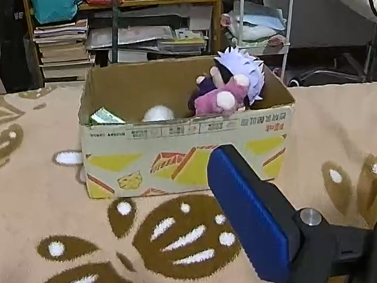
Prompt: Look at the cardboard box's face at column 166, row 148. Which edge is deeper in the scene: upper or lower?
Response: Lower

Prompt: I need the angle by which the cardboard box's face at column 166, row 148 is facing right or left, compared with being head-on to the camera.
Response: Right by 11°

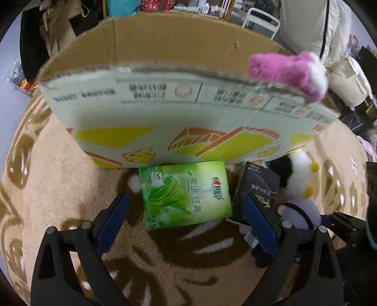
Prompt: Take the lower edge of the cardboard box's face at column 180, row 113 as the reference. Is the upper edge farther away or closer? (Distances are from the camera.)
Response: Closer

